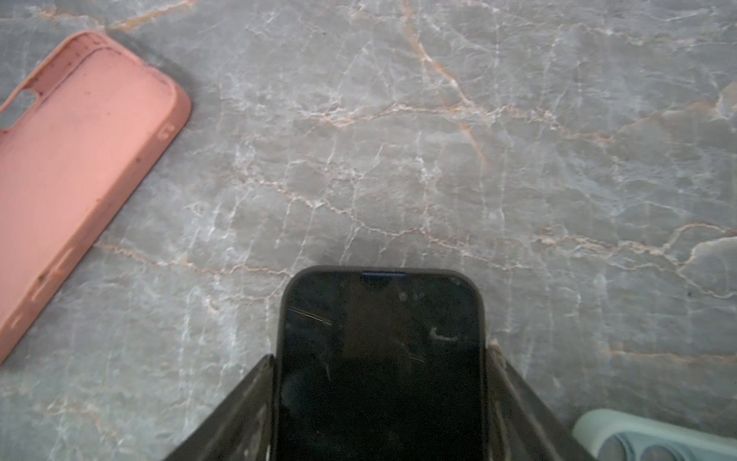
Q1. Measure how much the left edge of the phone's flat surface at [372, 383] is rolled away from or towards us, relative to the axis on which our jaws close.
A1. towards by 1 degree

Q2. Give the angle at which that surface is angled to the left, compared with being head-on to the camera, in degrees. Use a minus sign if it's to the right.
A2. 0

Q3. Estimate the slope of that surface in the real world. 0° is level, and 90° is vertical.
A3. 4 degrees

